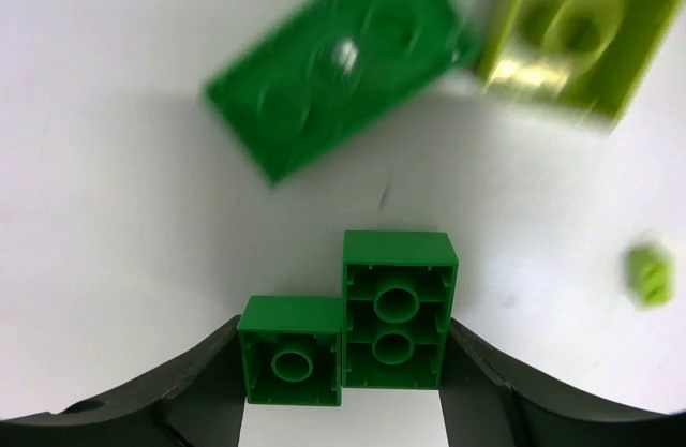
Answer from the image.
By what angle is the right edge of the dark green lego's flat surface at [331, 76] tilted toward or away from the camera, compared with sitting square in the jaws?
7° toward
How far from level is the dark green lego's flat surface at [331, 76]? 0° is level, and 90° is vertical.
2°
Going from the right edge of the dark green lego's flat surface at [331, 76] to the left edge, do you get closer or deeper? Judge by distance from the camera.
deeper
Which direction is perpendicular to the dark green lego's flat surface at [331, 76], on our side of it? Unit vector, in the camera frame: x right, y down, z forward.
x=-0.12, y=0.39, z=-0.91
